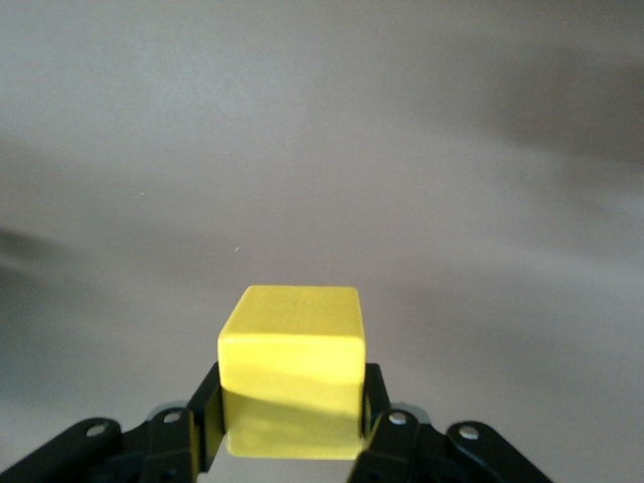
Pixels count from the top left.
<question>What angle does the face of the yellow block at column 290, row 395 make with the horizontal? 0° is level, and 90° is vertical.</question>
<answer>6°.</answer>
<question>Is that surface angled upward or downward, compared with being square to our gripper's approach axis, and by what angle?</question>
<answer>Down by 4°.</answer>
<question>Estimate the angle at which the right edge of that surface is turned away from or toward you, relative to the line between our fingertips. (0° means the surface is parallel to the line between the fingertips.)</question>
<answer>Toward by 1°.</answer>
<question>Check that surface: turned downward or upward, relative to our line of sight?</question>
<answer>Down.</answer>
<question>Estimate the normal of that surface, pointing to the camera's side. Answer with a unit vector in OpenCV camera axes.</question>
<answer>x=-0.01, y=0.18, z=-0.98</answer>
